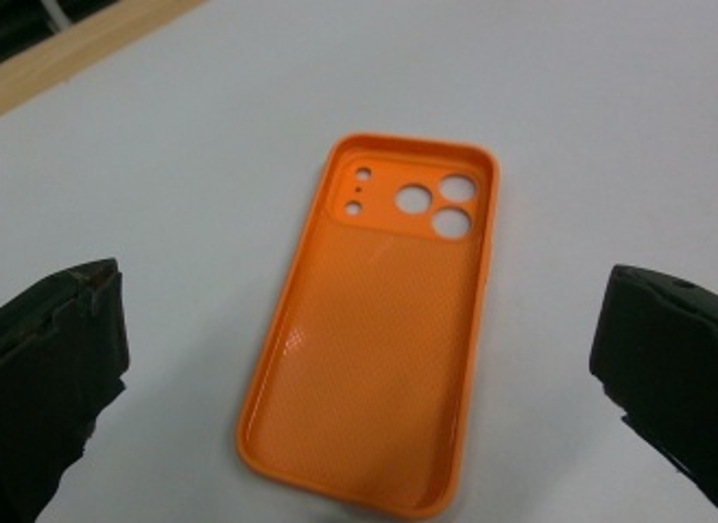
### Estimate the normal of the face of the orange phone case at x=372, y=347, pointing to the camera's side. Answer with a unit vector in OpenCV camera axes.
[-0.03, -0.50, -0.86]

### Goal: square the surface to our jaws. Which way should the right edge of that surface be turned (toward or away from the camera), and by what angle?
turn it 7° away from the camera

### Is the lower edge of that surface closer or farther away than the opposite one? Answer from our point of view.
closer

